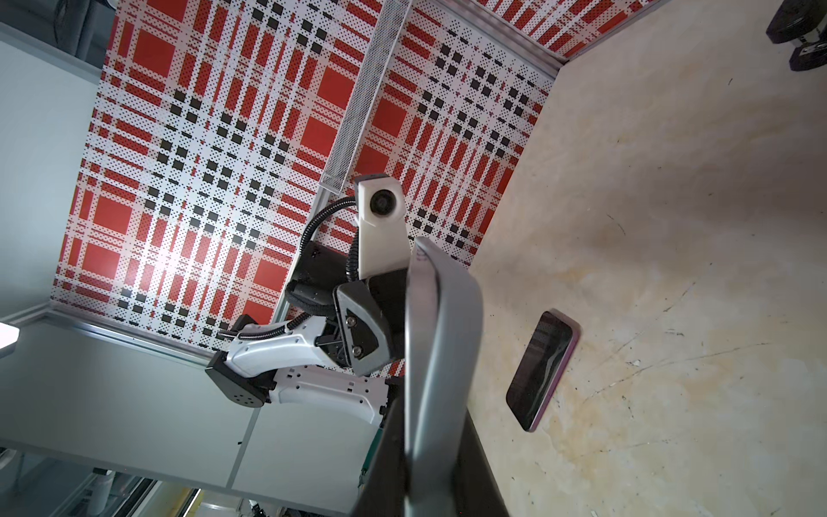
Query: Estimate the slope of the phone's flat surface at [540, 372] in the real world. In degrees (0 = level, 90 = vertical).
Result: 2 degrees
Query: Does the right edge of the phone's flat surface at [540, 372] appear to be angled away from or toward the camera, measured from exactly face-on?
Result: Toward
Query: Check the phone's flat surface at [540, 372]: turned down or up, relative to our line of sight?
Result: Up
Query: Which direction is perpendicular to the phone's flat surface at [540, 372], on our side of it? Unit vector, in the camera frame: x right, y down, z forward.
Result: x=-0.91, y=-0.35, z=-0.21
